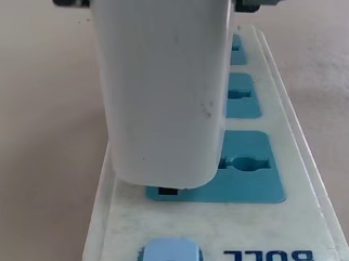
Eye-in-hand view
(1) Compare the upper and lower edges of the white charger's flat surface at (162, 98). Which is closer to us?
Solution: Upper
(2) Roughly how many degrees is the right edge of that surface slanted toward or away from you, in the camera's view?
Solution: 3° toward
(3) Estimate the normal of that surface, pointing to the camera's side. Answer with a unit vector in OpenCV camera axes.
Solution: x=-0.02, y=0.52, z=-0.85
